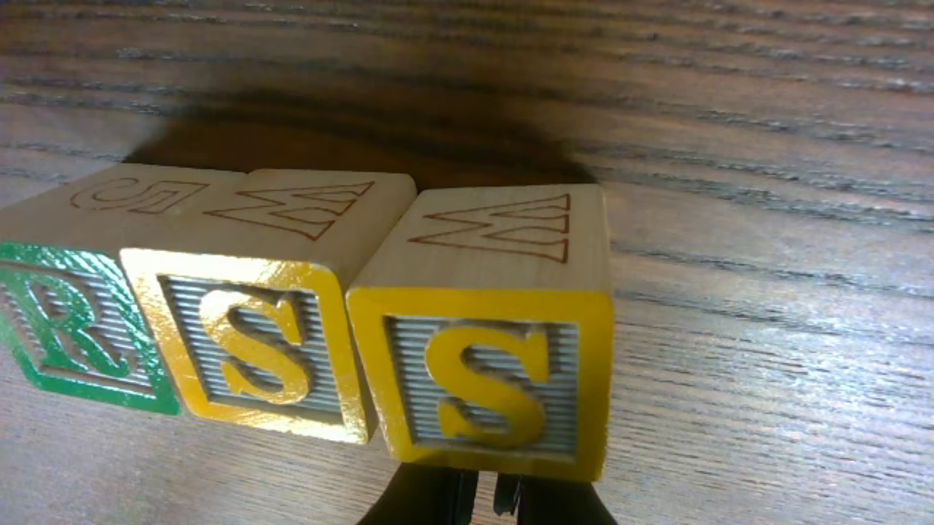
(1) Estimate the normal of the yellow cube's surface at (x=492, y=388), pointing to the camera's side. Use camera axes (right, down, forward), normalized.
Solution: x=-0.17, y=0.48, z=-0.86
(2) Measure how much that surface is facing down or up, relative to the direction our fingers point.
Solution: 4 deg down.
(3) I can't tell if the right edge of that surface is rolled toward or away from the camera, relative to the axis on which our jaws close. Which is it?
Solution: Toward the camera.
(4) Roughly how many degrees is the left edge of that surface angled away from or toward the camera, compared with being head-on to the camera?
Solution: 10 deg away from the camera.
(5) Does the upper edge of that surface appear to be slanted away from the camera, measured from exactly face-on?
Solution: No.
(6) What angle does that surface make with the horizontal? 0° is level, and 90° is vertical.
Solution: 2 deg.
